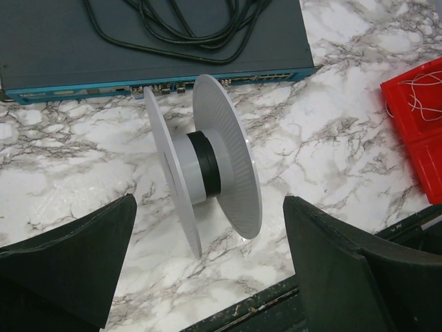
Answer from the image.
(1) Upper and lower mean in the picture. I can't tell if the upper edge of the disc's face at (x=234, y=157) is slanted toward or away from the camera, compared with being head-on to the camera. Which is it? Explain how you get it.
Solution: Normal (right, down, forward): x=-0.92, y=0.27, z=-0.28
Result: toward
